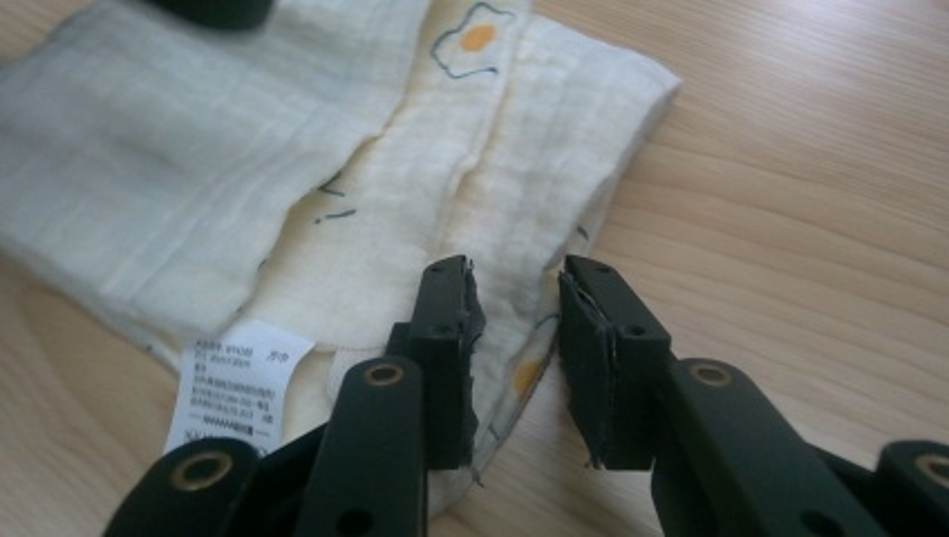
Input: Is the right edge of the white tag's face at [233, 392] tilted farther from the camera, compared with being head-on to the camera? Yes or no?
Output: no
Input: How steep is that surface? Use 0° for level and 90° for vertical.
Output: 14 degrees
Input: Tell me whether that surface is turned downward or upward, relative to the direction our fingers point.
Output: up
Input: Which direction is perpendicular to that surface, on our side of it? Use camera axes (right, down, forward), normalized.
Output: x=-0.13, y=-0.24, z=-0.96
